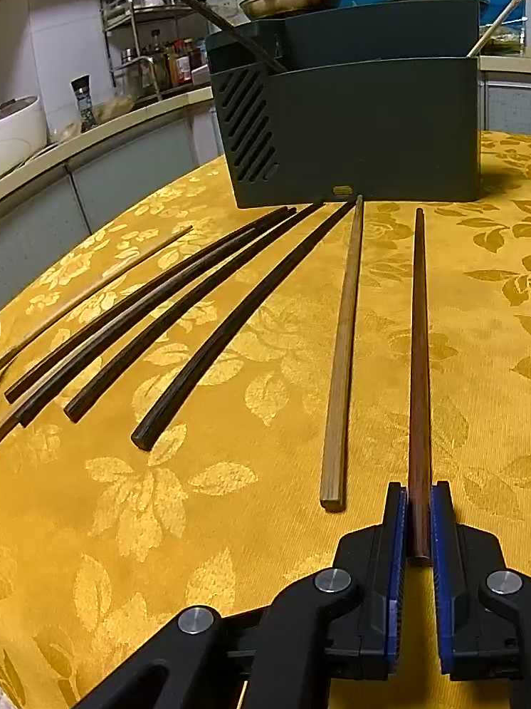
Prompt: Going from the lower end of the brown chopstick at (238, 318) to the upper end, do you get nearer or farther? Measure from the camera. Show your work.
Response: Ends: upper (354, 200); lower (137, 446)
Axis, lower to upper (right, down, forward): (0.48, -0.63, 0.61)
Result: farther

